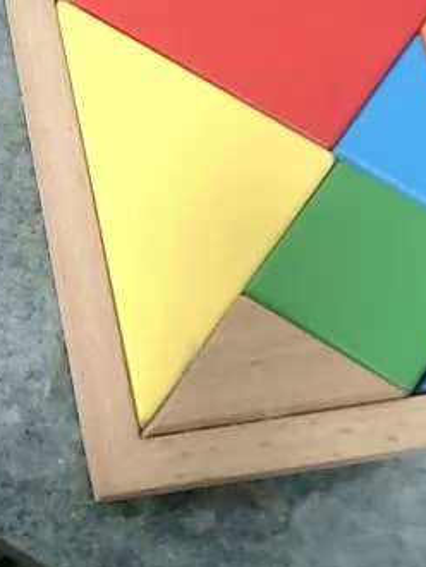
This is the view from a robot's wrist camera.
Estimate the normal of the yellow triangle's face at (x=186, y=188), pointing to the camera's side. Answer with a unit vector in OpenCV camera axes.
(0.19, -0.38, -0.91)
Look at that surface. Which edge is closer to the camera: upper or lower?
lower
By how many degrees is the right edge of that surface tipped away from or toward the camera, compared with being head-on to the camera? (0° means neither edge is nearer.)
away by 10°
